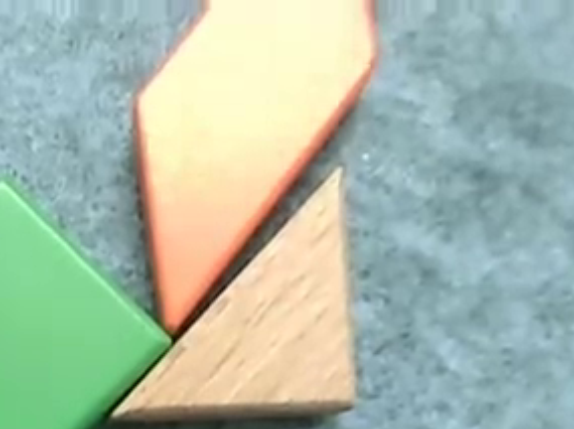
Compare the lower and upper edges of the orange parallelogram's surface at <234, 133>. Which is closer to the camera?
The lower edge.
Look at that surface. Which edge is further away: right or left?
The right edge.
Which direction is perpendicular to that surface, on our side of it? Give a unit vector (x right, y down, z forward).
(0.21, -0.32, -0.92)
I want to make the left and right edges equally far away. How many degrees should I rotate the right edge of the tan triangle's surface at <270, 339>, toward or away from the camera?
Turn it 14° toward the camera.
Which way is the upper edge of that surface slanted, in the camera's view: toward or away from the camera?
Away from the camera.
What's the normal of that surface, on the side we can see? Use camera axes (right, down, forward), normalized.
(0.24, -0.36, -0.90)
